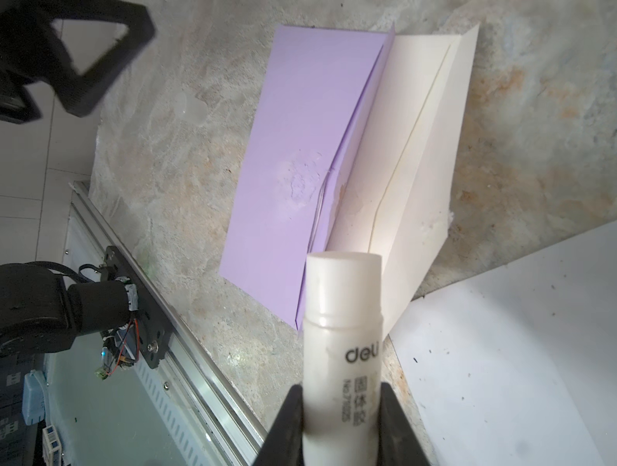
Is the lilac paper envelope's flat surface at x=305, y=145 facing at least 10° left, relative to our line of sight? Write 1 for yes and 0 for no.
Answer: 1
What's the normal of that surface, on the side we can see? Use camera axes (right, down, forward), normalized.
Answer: (-0.54, 0.00, -0.84)
